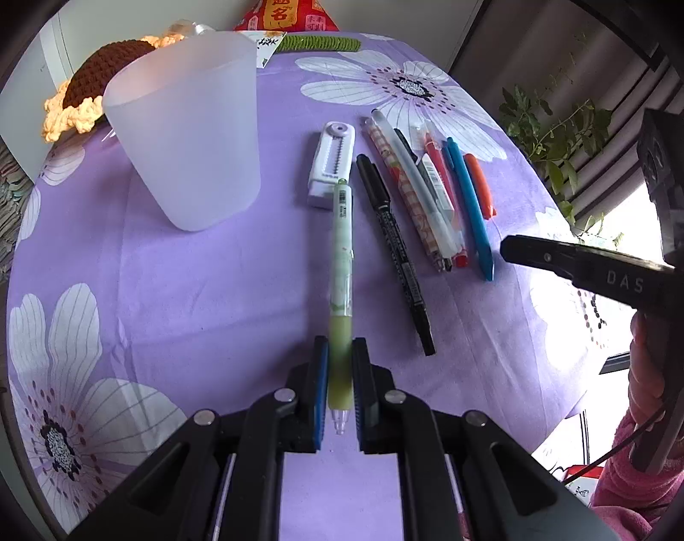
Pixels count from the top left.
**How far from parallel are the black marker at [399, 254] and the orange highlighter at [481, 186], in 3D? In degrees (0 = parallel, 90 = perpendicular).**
14°

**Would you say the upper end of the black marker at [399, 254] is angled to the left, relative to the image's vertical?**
yep

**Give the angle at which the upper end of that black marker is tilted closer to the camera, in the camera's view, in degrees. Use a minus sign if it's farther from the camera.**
-21

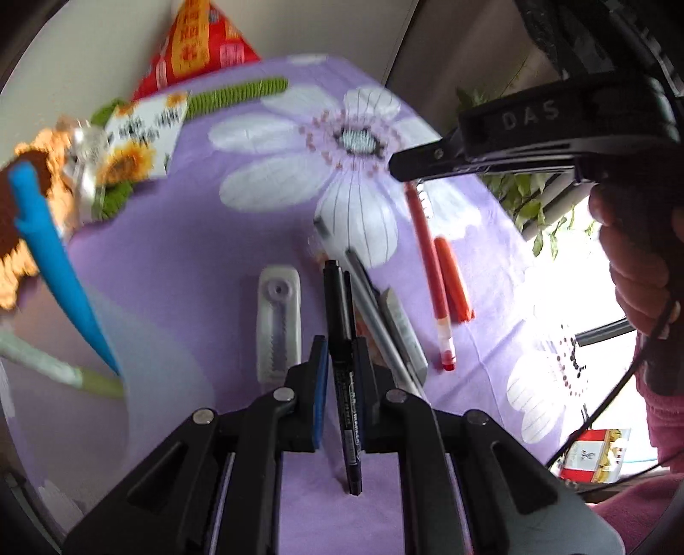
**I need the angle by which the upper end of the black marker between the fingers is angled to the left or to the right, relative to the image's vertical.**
to the left by 5°

